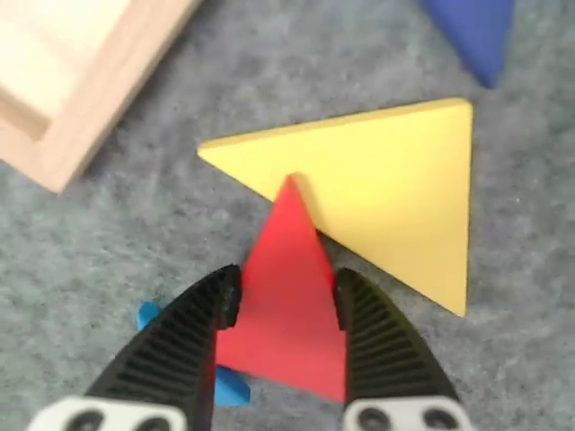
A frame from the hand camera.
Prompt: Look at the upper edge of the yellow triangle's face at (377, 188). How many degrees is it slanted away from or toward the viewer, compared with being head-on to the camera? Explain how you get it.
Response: Normal (right, down, forward): x=-0.01, y=0.45, z=-0.89
Result: Toward the viewer by 23°.

